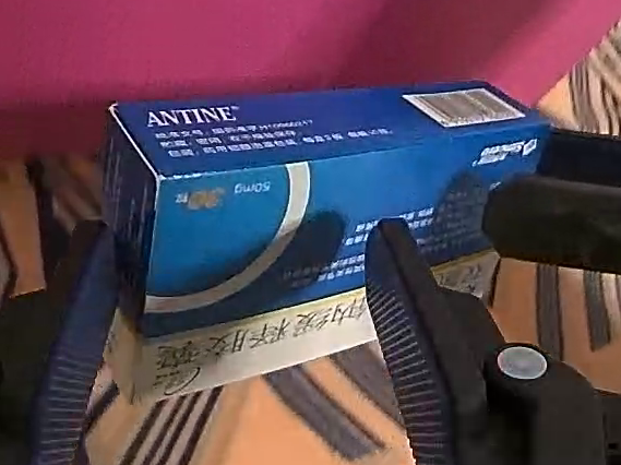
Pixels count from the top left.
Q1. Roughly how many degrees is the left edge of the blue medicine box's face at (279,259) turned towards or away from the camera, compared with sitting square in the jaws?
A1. 24° towards the camera

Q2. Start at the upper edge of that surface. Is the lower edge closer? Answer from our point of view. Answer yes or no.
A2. No

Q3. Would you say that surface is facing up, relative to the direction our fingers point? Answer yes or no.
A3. No

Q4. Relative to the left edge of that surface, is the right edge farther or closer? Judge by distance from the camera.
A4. Farther

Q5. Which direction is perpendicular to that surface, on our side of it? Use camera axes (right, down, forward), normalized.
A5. x=0.49, y=0.57, z=-0.66

